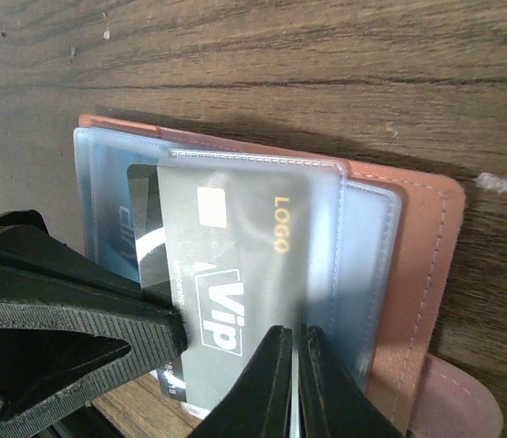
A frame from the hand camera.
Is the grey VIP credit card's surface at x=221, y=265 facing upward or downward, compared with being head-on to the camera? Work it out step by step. Normal (right, down, forward): (-0.48, 0.26, -0.84)
Result: downward
